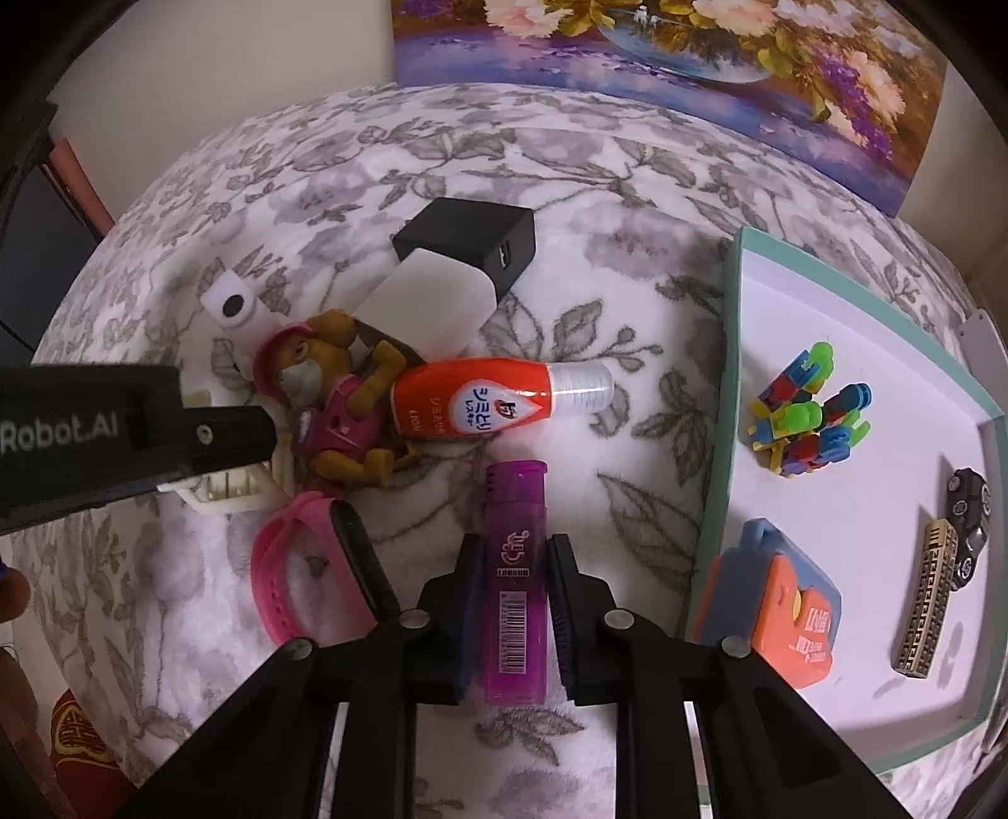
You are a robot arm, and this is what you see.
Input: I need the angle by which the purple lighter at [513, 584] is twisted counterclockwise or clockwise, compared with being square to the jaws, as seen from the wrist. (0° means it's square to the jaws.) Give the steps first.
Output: Ends: upper [515, 459]; lower [512, 707]
Axis, lower to upper (right, down, forward): (0.02, -0.92, 0.40)
Fingers: (0.01, -0.17, 0.99)
Result: Clockwise by 1 degree
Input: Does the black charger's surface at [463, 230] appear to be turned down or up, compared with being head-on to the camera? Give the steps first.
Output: Normal (right, down, forward): (-0.14, -0.45, -0.88)
Result: Up
